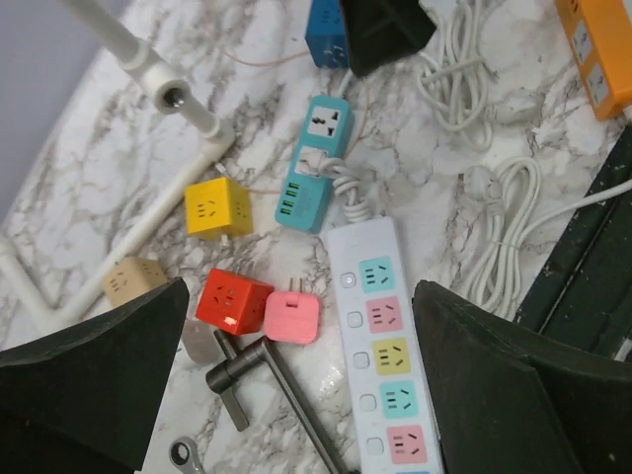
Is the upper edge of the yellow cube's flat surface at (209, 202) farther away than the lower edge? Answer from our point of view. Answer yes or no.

yes

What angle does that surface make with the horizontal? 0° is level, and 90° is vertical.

0°

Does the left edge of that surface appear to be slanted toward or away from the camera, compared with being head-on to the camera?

away

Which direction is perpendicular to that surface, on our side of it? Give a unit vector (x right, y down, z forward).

(-0.29, -0.17, -0.94)

